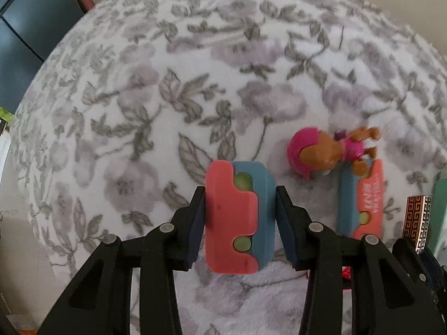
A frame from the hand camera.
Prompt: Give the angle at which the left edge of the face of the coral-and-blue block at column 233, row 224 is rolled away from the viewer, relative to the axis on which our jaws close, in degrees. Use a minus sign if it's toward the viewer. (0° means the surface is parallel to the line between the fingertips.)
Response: 3

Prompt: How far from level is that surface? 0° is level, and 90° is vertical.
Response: 4 degrees

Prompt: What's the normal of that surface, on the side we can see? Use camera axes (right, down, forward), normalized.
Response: (-0.12, -0.16, -0.98)

